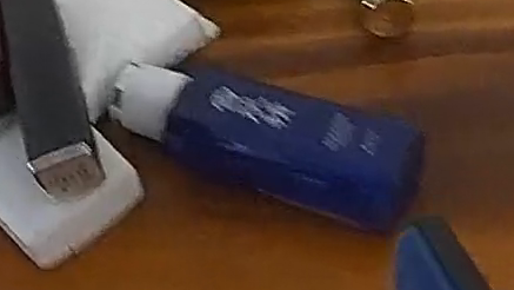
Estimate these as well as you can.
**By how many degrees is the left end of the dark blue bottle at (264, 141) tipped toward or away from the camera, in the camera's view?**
away by 21 degrees

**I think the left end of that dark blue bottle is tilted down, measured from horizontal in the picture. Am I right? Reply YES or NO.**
NO

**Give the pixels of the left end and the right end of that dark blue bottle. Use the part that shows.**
(115, 86) and (414, 193)

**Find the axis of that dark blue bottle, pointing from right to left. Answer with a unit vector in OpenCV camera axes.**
(-0.88, -0.32, 0.35)

